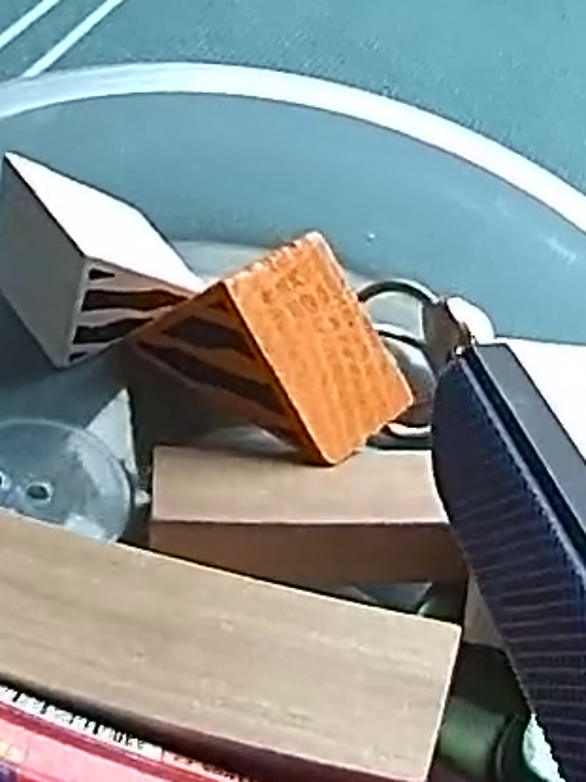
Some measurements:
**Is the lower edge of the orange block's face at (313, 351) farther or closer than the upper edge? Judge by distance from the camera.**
closer

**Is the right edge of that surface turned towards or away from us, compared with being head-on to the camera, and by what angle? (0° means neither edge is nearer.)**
39° away

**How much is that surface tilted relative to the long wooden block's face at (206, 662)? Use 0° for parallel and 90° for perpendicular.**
35°

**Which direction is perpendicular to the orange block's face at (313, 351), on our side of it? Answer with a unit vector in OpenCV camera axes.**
(0.59, -0.25, -0.77)

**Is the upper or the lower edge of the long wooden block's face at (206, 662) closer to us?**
lower

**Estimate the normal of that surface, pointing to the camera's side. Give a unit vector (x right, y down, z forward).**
(0.09, -0.60, -0.80)

